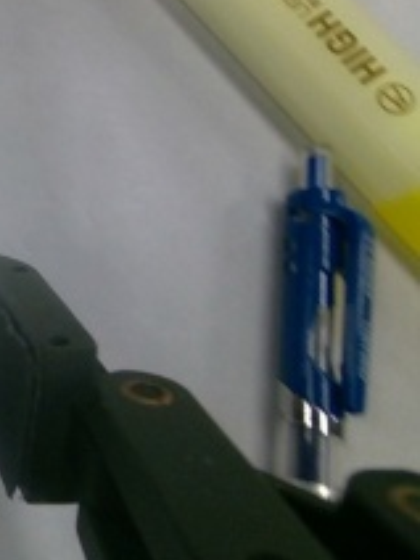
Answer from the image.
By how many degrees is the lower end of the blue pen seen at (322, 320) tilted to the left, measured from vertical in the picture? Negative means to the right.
3

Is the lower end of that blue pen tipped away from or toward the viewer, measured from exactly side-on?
Toward.

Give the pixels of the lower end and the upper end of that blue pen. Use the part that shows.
(314, 493) and (330, 150)

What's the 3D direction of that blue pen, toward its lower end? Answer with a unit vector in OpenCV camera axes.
[-0.08, 0.98, -0.20]

